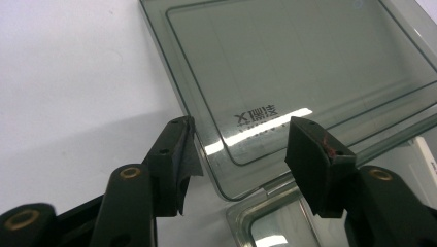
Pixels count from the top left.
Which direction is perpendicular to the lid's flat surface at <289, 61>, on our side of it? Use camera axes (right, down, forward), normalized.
[0.23, -0.25, -0.94]
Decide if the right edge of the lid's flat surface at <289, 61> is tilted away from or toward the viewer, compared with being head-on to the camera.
away
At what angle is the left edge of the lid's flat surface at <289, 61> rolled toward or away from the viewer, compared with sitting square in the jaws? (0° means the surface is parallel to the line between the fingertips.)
toward by 14 degrees
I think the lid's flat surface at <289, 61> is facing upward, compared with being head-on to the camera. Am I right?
yes
